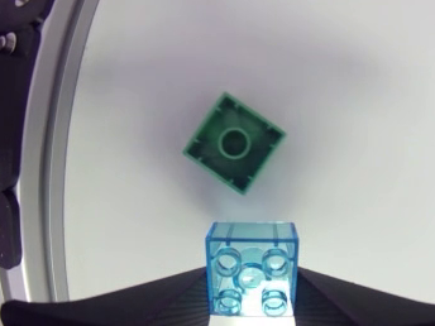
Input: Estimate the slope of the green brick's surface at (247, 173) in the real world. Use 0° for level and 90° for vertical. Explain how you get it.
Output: Normal (right, down, forward): x=-0.14, y=0.01, z=-0.99
Up: x=-0.12, y=0.02, z=-0.99
Result: 1°
